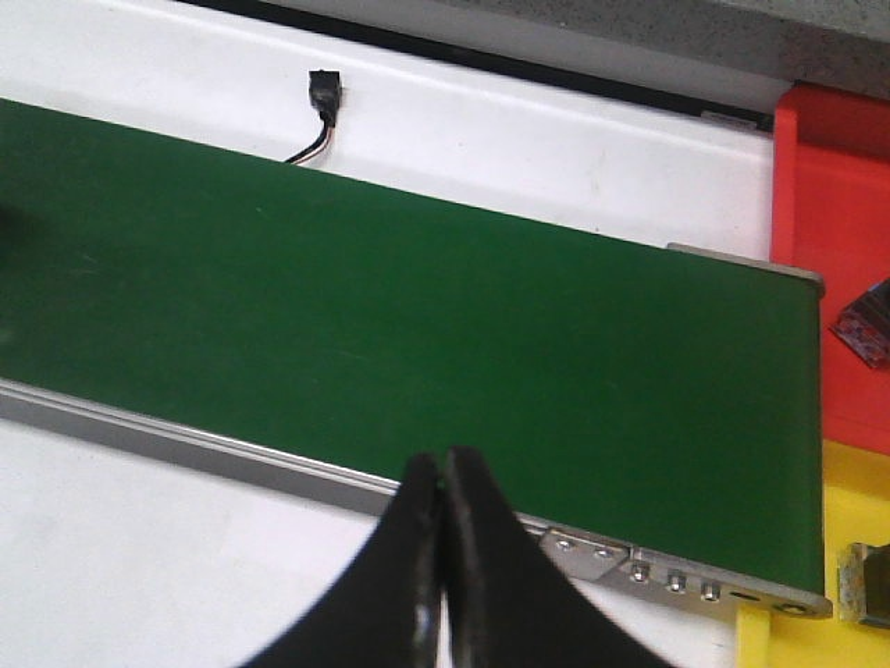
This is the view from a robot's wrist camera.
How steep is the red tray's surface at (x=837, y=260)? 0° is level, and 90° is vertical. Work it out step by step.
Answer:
Normal (right, down, forward): x=0.06, y=-0.45, z=-0.89
Up: x=0.05, y=-0.45, z=-0.89
Result: 1°
